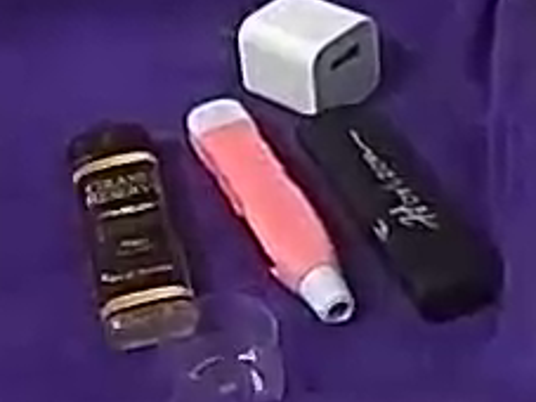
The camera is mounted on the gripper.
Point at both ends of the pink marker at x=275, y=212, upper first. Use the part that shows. x=204, y=103 and x=346, y=321
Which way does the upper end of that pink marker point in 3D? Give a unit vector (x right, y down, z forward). (-0.37, -0.58, 0.72)
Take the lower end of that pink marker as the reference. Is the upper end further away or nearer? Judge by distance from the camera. Further away
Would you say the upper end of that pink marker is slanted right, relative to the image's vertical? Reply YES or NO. NO
